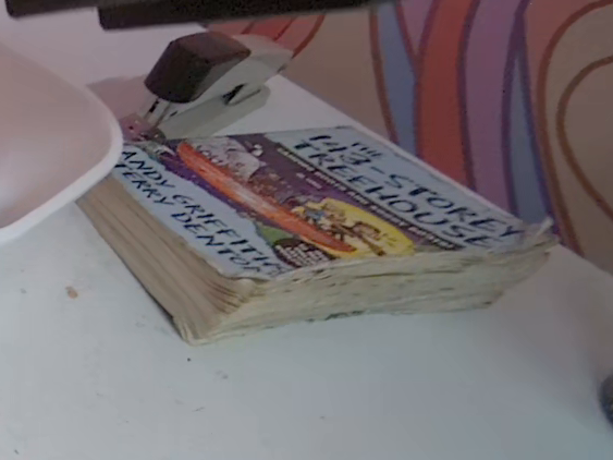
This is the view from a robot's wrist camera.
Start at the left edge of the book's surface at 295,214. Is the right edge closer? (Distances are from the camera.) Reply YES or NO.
NO
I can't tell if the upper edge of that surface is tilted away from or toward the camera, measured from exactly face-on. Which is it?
away
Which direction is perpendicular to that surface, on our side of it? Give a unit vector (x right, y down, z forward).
[0.47, -0.79, -0.39]
